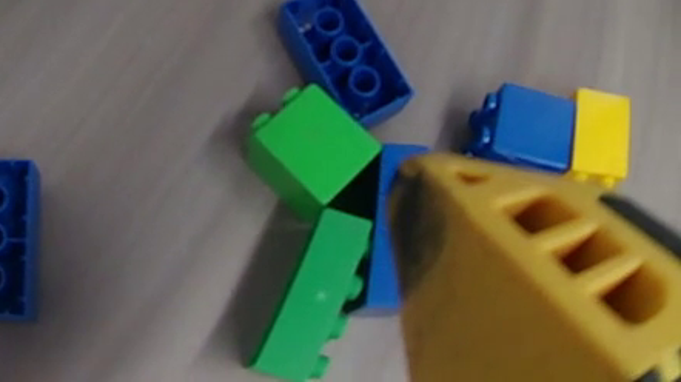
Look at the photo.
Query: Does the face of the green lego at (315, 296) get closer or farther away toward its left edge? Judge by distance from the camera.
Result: Closer.
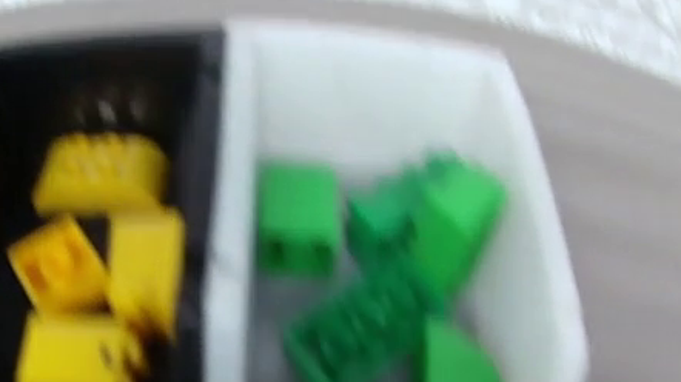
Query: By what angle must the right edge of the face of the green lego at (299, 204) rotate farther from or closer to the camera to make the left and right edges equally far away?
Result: Turn it closer to the camera by 3°.
